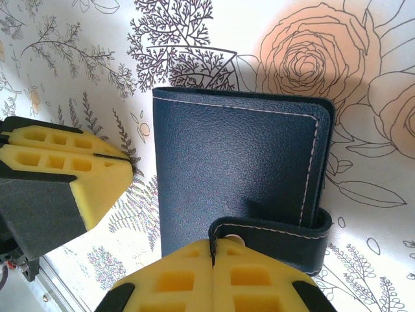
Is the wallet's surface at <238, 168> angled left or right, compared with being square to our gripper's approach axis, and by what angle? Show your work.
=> Normal (right, down, forward): x=-0.54, y=0.30, z=-0.79
Fingers: x=0.00, y=-0.42, z=0.91
Result: 33 deg left
